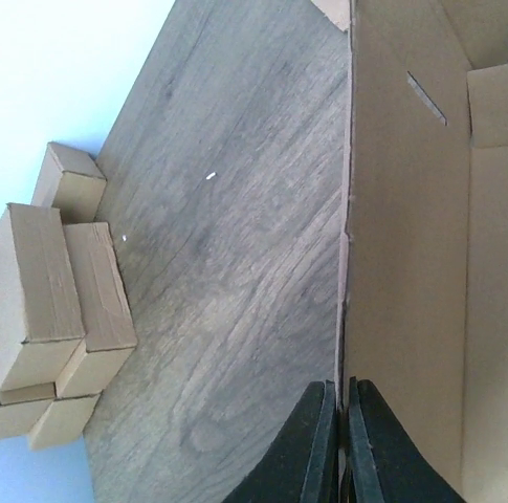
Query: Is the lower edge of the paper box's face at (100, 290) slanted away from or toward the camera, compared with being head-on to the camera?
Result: Toward the camera.
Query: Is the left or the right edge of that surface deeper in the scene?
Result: The right edge.
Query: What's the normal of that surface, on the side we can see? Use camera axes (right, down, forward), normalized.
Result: [0.45, -0.64, -0.63]
